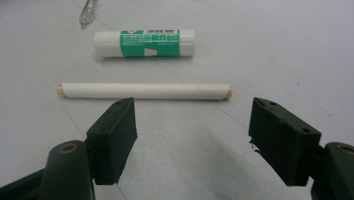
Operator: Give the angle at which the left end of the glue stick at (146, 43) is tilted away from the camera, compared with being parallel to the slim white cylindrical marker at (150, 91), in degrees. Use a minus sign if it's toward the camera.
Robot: -1
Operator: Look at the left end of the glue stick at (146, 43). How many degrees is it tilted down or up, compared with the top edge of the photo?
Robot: 1° down
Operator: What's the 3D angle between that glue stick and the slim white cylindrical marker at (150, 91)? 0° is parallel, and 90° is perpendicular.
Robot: 1°
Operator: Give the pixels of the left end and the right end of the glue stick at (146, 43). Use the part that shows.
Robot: (94, 45) and (194, 43)
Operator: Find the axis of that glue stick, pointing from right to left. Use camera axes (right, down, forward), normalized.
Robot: (-1.00, 0.01, 0.04)
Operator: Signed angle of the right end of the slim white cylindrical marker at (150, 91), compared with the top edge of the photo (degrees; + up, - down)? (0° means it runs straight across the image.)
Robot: -1
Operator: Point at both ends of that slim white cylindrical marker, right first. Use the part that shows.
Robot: (232, 92) and (57, 90)
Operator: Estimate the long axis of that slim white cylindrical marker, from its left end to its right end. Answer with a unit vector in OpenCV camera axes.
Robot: (1.00, 0.01, -0.04)
